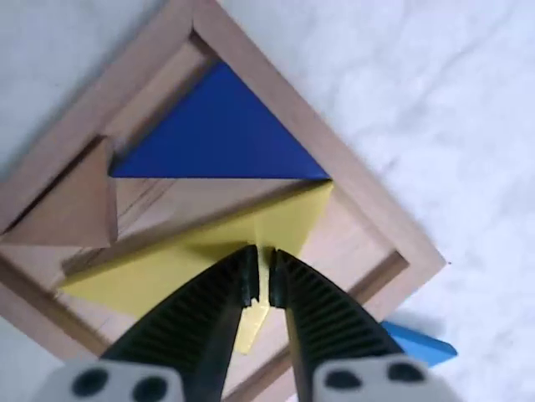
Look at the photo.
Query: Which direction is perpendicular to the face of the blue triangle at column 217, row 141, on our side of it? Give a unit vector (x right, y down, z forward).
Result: [0.06, 0.30, -0.95]
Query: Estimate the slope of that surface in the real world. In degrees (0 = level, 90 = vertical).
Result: 0°
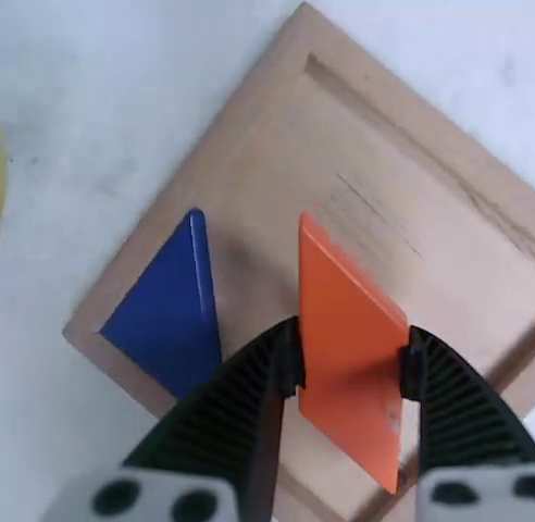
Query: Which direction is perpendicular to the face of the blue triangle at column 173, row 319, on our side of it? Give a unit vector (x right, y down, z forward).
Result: [-0.26, 0.17, -0.95]
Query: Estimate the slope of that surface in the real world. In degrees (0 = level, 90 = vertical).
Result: 3°
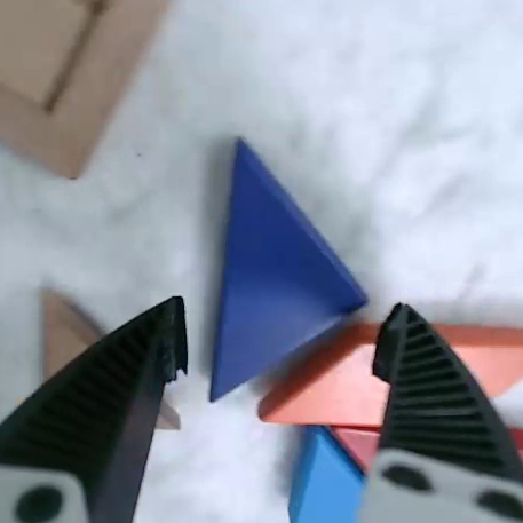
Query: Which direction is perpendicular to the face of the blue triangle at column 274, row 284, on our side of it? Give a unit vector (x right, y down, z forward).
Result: [0.03, 0.35, -0.94]
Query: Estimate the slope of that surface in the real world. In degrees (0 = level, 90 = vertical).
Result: 1°
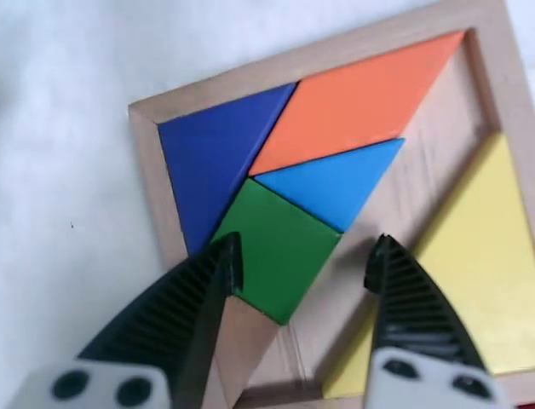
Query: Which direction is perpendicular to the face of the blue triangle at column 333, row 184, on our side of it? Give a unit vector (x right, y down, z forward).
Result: [-0.17, 0.02, -0.99]
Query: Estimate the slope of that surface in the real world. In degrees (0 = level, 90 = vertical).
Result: 2°
